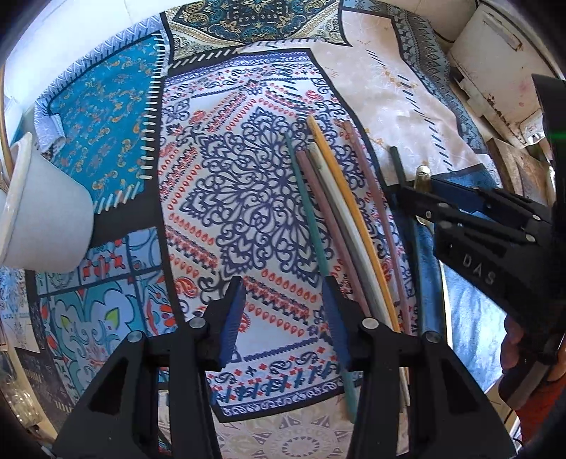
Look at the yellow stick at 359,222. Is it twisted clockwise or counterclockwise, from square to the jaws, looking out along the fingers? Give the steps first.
Ends: upper 307,116; lower 397,332
Axis, lower to upper (right, down, forward): [-0.35, -0.92, 0.15]
Fingers: [-0.01, -0.27, 0.96]
Result: CCW.
